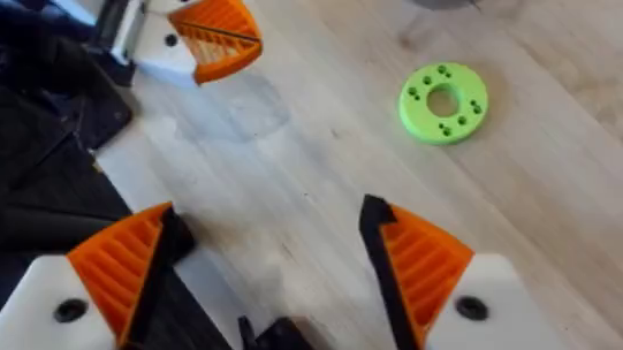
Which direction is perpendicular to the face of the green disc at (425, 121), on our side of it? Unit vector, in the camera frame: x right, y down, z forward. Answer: x=-0.03, y=-0.23, z=-0.97
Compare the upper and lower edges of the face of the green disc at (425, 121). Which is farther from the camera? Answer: upper
